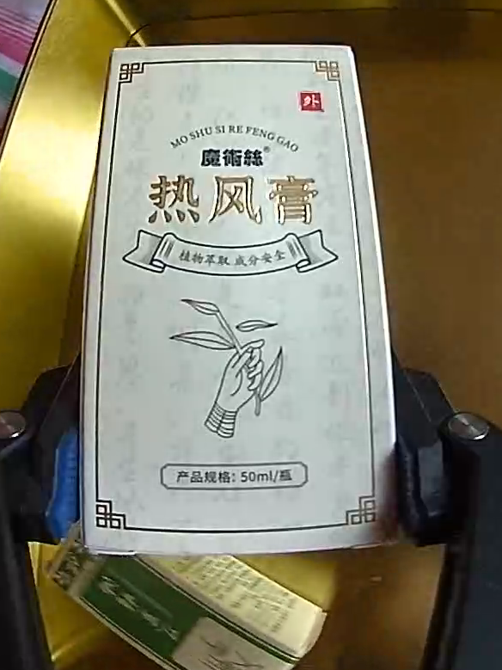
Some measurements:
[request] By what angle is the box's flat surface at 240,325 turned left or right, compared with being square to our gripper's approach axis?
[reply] Left by 2 degrees.
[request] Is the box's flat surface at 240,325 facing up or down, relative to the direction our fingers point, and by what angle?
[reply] Up by 39 degrees.
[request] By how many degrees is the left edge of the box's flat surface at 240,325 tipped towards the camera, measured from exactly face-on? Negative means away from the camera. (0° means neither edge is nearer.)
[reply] -1
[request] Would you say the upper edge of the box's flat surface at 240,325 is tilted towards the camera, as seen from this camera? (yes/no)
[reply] No.
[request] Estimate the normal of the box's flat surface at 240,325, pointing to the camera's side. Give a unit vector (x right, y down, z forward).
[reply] (0.01, -0.13, -0.99)
